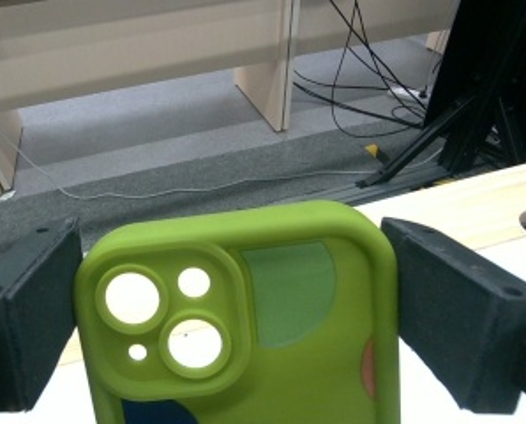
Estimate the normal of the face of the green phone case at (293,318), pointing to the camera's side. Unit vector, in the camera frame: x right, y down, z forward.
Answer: [0.16, 0.14, -0.98]
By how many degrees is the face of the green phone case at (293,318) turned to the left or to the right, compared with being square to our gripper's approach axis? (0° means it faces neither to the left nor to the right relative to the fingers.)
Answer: 0°
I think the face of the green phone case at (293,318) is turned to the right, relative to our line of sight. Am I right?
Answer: yes
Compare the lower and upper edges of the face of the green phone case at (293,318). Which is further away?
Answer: lower
